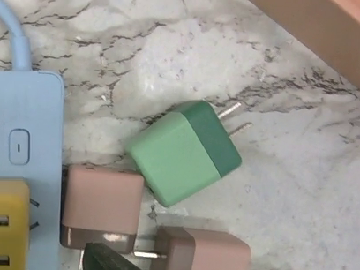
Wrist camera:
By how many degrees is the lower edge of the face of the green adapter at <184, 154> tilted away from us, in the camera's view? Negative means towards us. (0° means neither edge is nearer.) 8
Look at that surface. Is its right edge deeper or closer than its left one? Deeper
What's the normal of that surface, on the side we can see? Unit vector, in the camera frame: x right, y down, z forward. [0.27, 0.08, -0.96]
